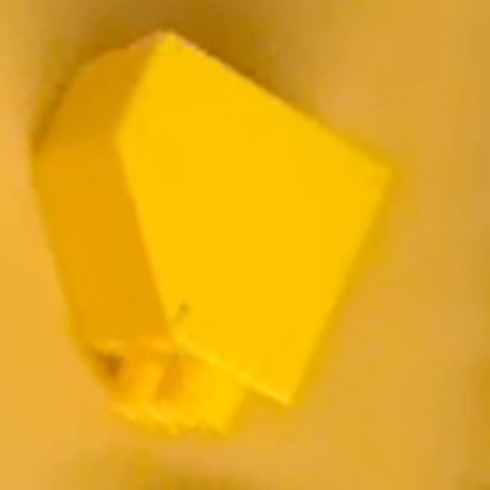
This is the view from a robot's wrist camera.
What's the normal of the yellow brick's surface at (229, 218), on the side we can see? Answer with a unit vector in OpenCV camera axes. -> (0.38, -0.02, -0.93)
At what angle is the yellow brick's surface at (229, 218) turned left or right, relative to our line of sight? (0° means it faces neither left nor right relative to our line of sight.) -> 22 degrees right
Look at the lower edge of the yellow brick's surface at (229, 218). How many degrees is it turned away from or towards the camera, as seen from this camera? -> 2 degrees towards the camera
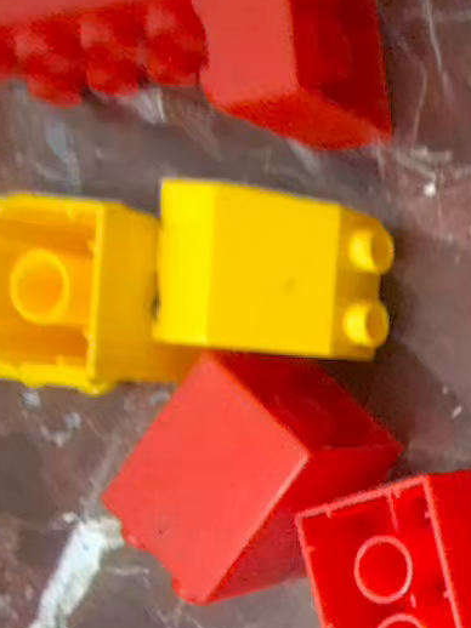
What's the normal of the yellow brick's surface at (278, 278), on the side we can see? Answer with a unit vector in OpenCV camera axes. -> (0.05, -0.02, -1.00)
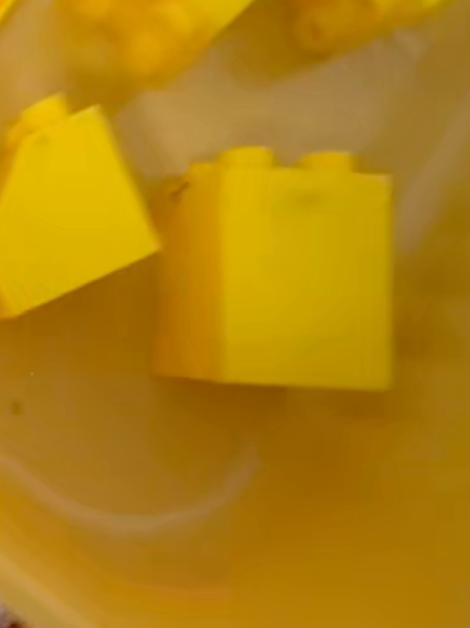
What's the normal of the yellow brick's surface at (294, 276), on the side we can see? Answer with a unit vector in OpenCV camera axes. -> (0.44, -0.03, -0.90)
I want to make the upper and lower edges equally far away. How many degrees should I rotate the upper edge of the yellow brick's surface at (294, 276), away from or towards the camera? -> Turn it 4 degrees towards the camera
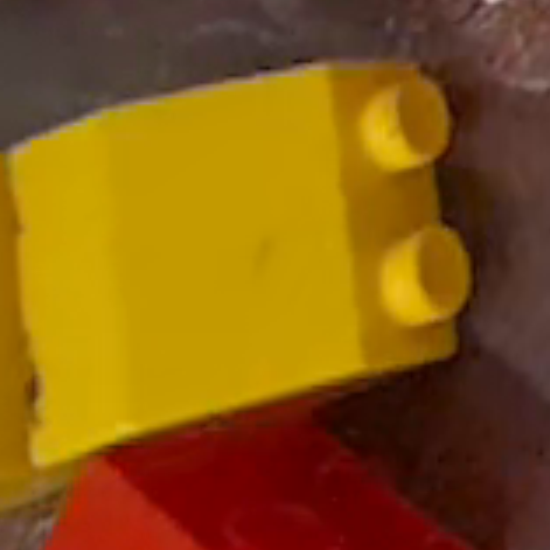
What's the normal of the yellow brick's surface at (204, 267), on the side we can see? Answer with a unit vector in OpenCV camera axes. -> (0.06, -0.03, -1.00)
